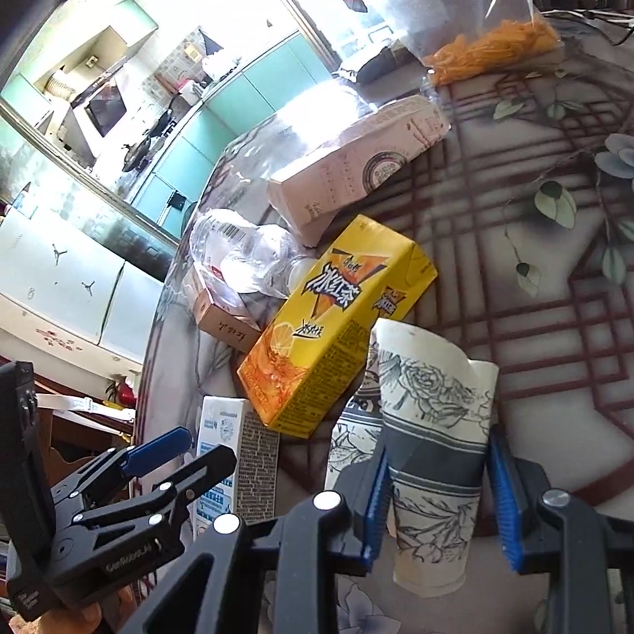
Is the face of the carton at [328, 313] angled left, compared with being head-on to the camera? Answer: yes
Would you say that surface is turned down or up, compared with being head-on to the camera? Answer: up
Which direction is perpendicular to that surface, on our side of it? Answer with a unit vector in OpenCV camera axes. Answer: (-0.65, -0.41, -0.64)
